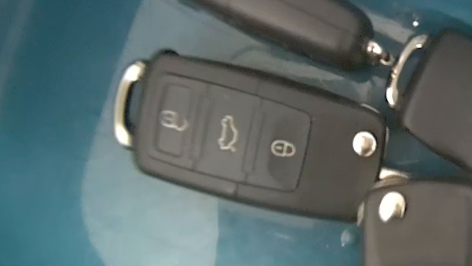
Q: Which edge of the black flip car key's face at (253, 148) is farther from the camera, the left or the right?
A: the left edge
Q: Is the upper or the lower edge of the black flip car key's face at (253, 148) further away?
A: the lower edge
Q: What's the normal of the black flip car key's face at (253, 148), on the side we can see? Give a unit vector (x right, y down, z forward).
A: x=-0.37, y=0.13, z=-0.92
